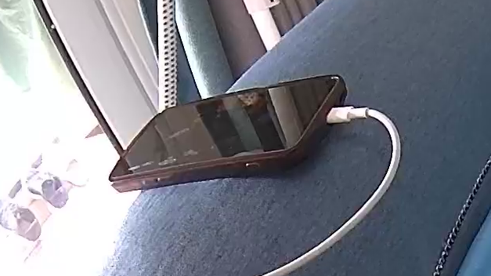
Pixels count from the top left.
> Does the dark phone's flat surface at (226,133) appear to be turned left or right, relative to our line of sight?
left
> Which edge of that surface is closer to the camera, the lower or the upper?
lower
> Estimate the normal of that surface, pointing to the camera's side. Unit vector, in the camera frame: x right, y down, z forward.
[-0.42, -0.78, -0.46]
